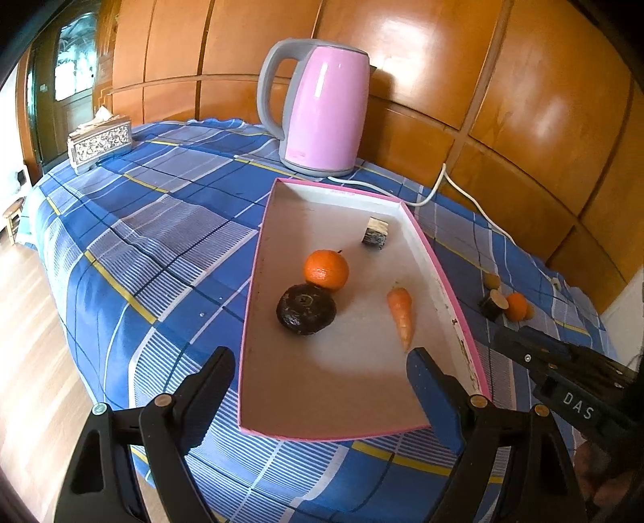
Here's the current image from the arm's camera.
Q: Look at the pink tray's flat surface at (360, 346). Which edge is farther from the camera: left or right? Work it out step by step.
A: Normal (right, down, forward): x=0.20, y=-0.71, z=-0.67
Result: Right
